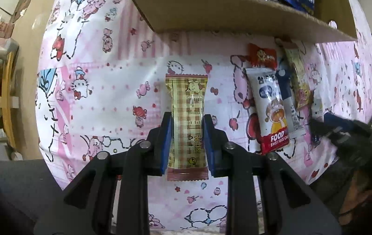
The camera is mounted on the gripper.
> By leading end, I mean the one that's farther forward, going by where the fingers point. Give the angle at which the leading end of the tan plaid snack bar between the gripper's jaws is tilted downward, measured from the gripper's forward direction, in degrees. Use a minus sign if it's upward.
-58
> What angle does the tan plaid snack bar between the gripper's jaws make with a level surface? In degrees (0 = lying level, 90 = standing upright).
8°
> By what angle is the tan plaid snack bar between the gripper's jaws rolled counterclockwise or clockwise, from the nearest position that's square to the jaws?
counterclockwise by 1°
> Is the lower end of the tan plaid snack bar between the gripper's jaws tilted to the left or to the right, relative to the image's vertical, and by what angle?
to the right by 1°
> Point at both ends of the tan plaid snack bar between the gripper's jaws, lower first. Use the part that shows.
(188,180) and (187,74)
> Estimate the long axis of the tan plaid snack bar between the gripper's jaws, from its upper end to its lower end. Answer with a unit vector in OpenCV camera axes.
x=0.01, y=1.00, z=-0.04
